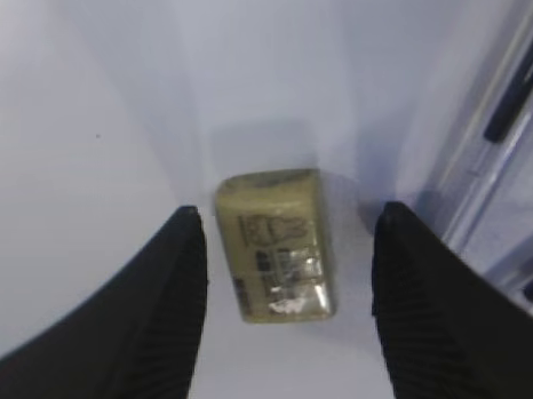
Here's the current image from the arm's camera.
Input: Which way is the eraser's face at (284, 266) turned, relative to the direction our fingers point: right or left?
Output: left
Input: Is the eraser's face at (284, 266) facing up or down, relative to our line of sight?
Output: down
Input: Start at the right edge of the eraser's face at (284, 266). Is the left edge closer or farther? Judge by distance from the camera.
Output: farther
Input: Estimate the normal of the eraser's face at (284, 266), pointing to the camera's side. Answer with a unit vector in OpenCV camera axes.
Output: [-0.21, 0.42, -0.88]
